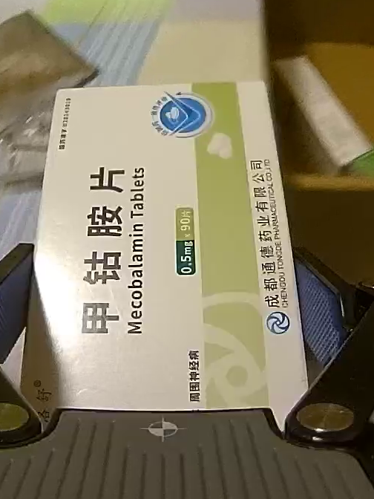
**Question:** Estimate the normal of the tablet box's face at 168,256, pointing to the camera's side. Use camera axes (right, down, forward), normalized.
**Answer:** x=-0.02, y=-0.43, z=-0.90

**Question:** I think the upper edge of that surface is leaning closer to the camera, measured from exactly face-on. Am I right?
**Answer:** no

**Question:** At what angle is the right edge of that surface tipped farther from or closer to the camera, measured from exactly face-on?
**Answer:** 3 deg closer

